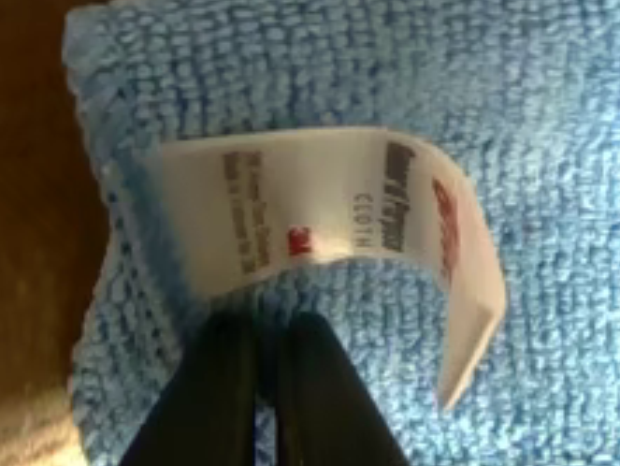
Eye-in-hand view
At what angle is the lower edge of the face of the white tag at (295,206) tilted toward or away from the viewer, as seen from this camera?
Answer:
18 deg away from the viewer
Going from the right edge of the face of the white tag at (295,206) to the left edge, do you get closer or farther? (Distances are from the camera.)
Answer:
Closer
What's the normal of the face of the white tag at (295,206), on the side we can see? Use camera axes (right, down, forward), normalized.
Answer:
(0.17, 0.34, -0.93)
